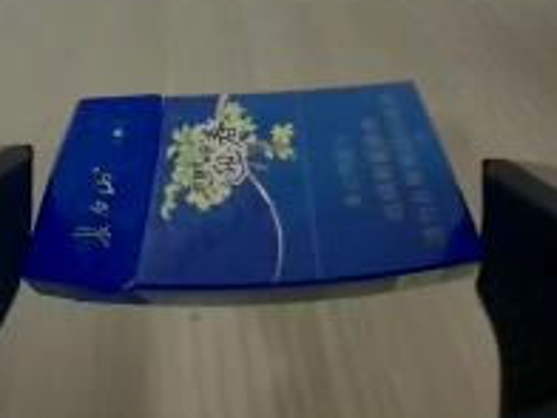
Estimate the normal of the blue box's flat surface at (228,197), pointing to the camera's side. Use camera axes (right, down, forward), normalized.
[-0.01, -0.49, -0.87]

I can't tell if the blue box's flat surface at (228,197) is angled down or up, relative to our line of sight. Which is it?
Up

